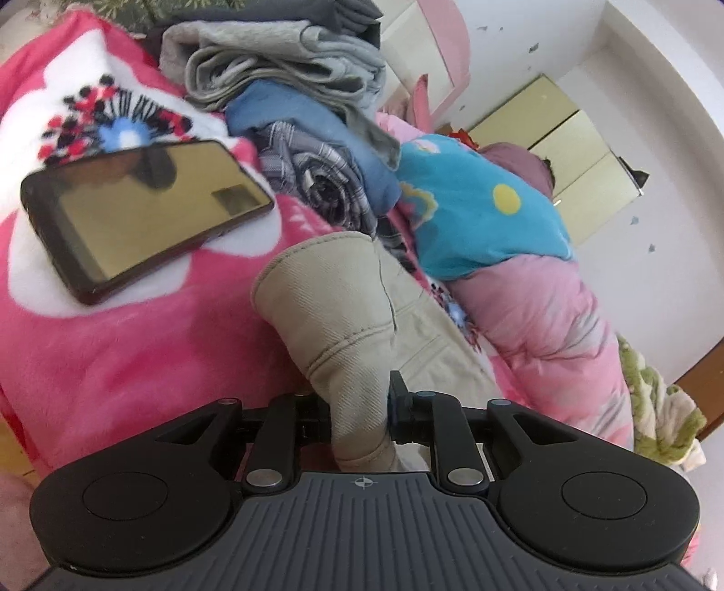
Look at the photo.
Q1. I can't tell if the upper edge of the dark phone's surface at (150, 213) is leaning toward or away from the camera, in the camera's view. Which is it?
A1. Away

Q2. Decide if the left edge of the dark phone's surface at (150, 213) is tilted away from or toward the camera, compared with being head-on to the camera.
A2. Toward

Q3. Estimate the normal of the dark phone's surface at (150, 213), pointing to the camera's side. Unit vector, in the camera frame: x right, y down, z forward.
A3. x=0.71, y=-0.54, z=-0.46

